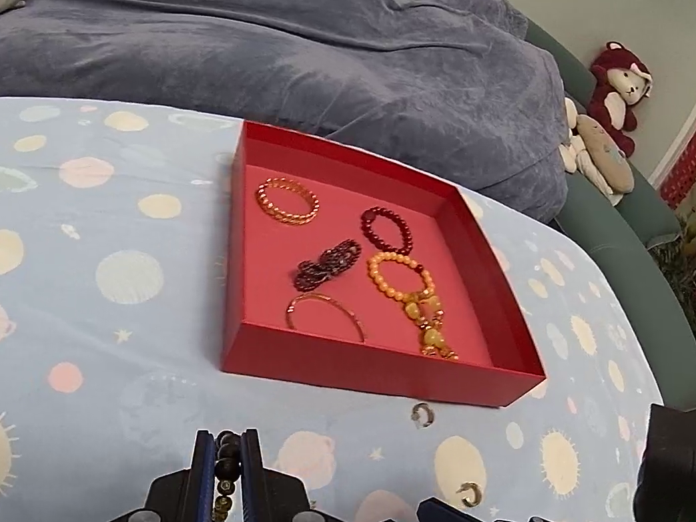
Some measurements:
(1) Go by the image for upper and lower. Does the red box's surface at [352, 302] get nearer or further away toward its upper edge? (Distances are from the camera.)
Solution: further away
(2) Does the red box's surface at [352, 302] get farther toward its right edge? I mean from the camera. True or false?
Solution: true
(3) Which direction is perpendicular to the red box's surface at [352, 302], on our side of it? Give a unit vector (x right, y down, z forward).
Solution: [0.42, -0.68, -0.60]
